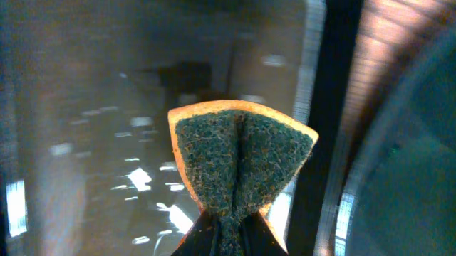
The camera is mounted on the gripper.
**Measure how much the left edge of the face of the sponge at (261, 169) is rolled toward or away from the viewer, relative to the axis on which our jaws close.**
6 degrees toward the viewer

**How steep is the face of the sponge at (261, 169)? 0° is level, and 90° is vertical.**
28 degrees

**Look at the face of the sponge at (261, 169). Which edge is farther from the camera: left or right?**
The right edge

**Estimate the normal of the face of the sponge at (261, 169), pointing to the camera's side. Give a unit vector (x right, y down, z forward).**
[0.10, -0.28, -0.96]

